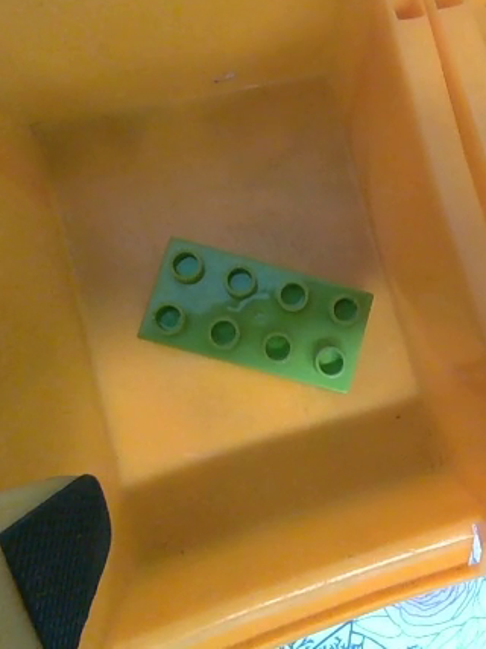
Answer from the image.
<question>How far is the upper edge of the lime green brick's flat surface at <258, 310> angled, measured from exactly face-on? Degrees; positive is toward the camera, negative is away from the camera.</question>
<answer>-4</answer>
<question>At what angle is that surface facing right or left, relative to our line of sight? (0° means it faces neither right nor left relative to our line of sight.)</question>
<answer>Left by 2°.</answer>
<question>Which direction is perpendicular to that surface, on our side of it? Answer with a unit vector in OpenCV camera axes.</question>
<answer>[-0.06, -0.04, -1.00]</answer>
